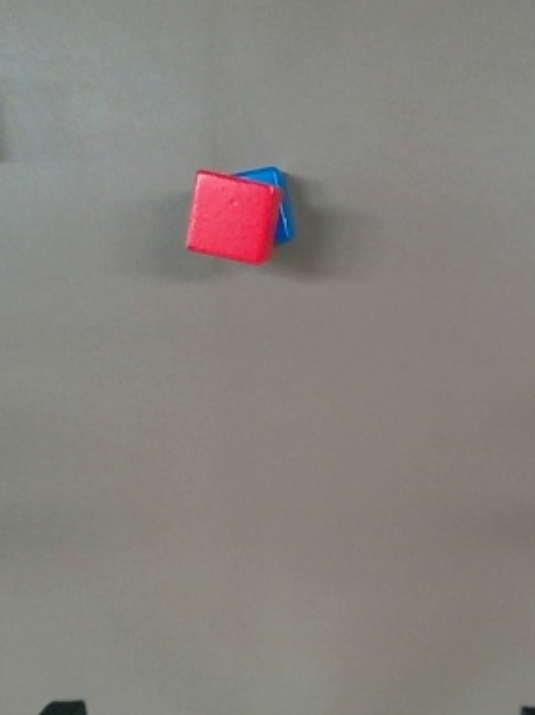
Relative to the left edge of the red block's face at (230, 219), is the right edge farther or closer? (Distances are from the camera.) Closer
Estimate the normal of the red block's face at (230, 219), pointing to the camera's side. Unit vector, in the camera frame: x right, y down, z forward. x=-0.10, y=0.22, z=-0.97
